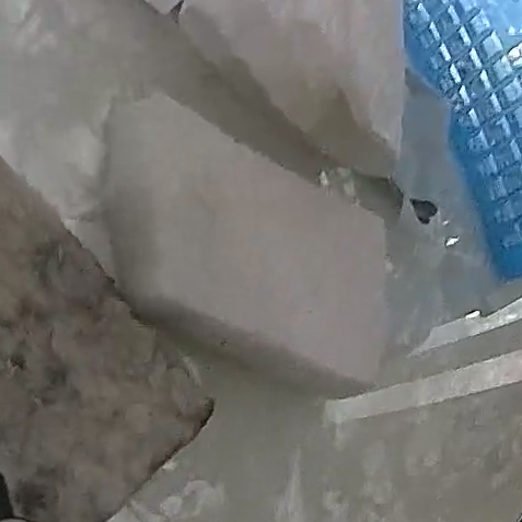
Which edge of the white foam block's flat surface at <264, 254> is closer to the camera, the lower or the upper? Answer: lower
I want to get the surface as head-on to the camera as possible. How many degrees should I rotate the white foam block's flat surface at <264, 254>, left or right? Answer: turn it 46° left
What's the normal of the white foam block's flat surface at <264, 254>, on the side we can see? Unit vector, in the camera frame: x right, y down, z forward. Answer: (0.68, -0.31, -0.66)
